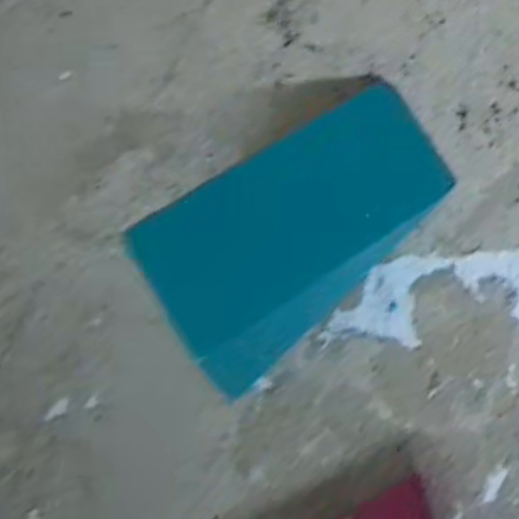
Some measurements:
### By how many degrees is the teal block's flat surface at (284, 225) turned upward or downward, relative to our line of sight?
16° up.

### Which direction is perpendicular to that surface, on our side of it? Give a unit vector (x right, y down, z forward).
(-0.16, -0.25, -0.95)

